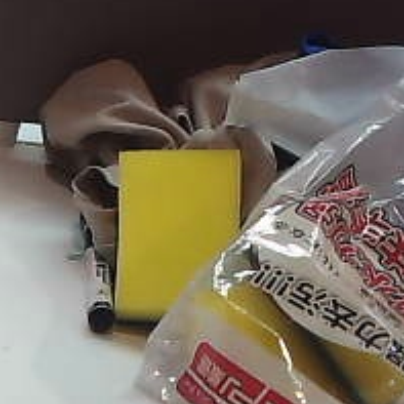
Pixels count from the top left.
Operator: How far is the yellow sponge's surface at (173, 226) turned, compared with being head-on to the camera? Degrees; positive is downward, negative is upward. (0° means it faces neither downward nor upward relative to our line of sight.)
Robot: -22
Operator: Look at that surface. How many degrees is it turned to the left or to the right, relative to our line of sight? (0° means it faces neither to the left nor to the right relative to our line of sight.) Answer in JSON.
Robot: {"direction": "right", "degrees": 2}
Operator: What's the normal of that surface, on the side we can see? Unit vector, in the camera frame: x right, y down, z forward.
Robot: (0.06, -0.40, -0.92)
